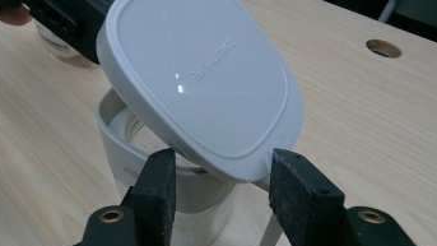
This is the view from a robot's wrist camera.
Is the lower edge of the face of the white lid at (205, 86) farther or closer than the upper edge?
closer

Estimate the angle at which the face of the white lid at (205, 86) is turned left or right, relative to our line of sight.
32 degrees right

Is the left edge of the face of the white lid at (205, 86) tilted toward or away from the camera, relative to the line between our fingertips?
toward the camera

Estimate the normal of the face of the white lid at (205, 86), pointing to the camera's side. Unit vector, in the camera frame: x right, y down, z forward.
x=0.53, y=-0.26, z=-0.81

